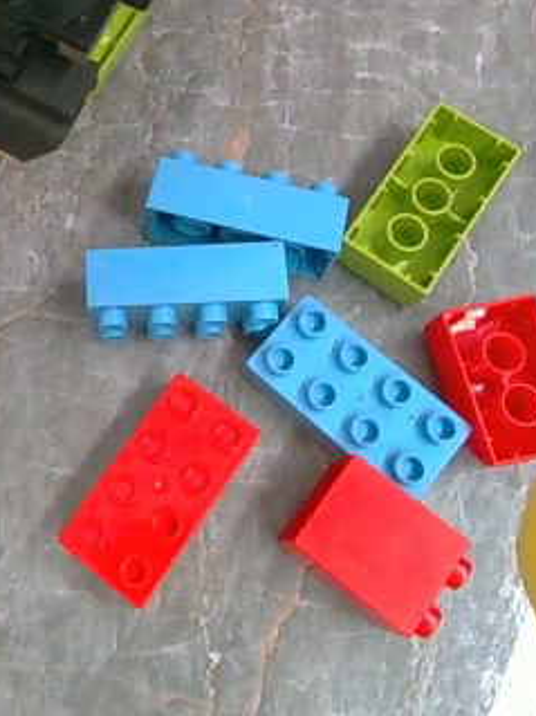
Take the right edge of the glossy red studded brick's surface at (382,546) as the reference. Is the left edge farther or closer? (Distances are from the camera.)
closer

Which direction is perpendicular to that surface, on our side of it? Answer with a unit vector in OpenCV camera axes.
x=0.14, y=-0.20, z=-0.97

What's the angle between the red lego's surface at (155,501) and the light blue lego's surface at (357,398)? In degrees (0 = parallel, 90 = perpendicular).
0 deg

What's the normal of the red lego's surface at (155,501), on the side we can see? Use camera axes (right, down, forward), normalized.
x=0.14, y=-0.19, z=-0.97

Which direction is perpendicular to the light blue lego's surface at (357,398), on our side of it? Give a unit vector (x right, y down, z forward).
x=0.13, y=-0.19, z=-0.97

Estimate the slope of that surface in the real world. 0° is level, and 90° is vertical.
1 deg

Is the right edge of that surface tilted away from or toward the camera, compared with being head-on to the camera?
away from the camera

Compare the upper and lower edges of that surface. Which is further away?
the upper edge

